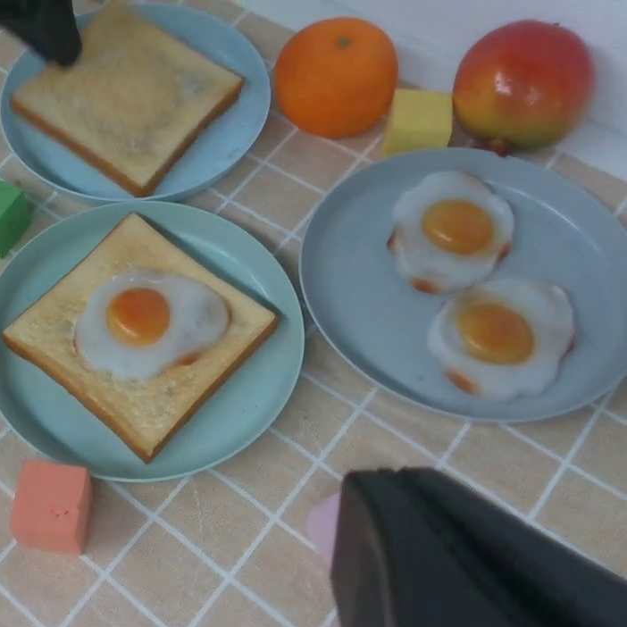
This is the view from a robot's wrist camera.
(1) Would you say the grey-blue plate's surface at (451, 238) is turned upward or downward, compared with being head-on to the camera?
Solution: Up.
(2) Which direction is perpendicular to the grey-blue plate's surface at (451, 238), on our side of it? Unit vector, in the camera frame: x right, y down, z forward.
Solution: [0.06, -0.50, -0.86]
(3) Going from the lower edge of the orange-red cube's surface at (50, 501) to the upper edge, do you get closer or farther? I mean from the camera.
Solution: Farther.
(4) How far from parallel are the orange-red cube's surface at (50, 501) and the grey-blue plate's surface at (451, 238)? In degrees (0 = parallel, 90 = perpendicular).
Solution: 3 deg.
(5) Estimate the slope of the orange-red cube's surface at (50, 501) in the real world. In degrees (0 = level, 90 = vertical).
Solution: 1 deg.
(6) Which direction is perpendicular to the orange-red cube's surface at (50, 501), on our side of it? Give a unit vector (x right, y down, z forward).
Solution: [0.11, -0.53, -0.84]
